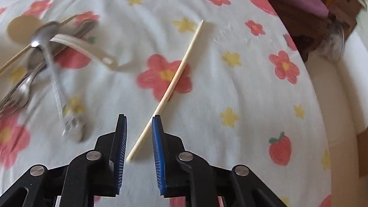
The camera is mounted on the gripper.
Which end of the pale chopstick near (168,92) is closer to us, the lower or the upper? The lower end
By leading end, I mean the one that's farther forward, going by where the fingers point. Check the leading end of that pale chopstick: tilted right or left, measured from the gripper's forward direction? Right
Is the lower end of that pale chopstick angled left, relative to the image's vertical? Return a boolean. True
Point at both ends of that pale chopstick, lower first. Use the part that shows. (128,162) and (203,20)
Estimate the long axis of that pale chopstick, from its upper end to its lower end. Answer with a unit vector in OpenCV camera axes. [-0.37, 0.81, -0.46]
